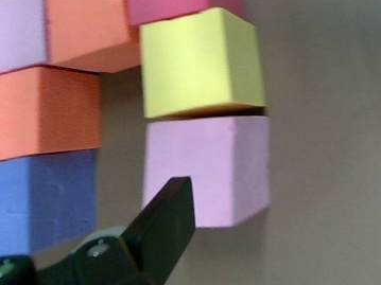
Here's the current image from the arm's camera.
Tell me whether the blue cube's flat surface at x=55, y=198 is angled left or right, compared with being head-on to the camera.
right
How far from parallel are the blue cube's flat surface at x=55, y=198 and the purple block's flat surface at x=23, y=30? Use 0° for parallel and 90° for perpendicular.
89 degrees
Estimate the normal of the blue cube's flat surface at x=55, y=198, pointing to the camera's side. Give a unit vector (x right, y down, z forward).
(0.86, -0.05, -0.50)
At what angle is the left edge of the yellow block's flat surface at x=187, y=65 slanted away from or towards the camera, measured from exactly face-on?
away by 31 degrees
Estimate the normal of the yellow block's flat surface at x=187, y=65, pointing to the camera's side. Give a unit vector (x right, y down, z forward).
(-0.51, 0.03, -0.86)
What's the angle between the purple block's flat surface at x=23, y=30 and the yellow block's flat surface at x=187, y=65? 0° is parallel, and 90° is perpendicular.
2 degrees
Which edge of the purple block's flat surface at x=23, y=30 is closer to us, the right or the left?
right
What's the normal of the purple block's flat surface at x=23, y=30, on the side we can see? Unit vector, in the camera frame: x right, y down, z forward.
(-0.49, 0.02, -0.87)
